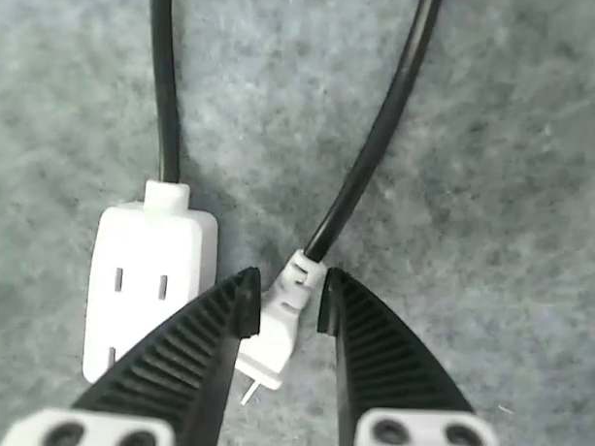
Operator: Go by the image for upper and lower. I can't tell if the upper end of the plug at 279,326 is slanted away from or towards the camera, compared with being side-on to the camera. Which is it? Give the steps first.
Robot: Ends: upper 308,253; lower 246,406
Axis, lower to upper (right, down, forward): (0.36, -0.91, -0.20)
Result: towards
